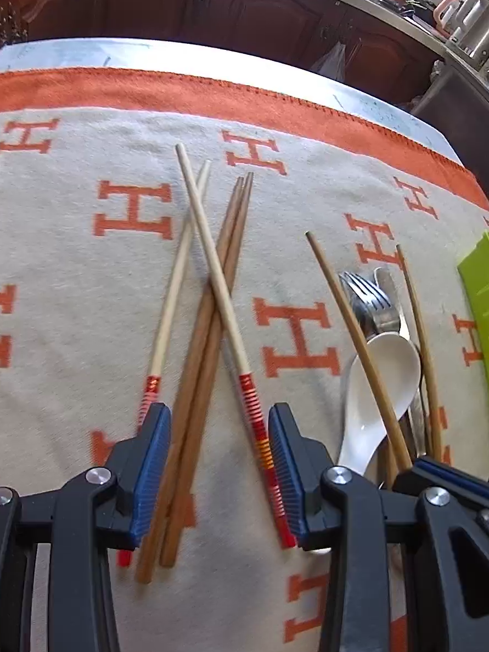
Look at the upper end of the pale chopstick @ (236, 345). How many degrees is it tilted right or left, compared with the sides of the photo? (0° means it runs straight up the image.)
left by 15 degrees
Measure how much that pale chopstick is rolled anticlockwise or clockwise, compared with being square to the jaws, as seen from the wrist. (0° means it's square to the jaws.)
anticlockwise by 17 degrees
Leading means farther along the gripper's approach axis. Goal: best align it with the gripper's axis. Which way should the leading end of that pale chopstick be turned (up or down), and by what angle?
turn it down by 57 degrees
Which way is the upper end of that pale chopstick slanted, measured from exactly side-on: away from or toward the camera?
away
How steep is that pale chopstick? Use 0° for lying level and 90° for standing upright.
2 degrees
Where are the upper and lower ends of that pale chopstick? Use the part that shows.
(180, 143) and (289, 546)
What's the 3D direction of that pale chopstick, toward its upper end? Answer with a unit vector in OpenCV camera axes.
(-0.26, -0.93, 0.25)
